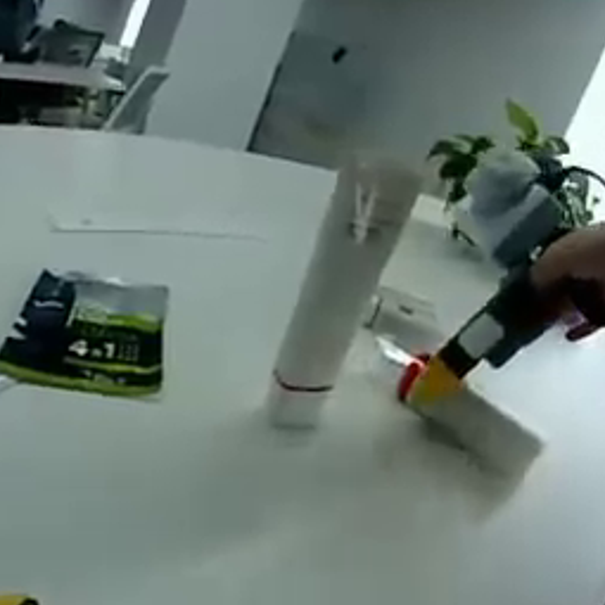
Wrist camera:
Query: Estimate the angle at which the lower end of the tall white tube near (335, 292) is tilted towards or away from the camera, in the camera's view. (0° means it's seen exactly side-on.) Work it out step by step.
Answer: Ends: lower (282, 426); upper (390, 160)
Axis, upper to lower (right, down, forward): x=-0.32, y=0.87, z=0.37
Result: 21 deg away
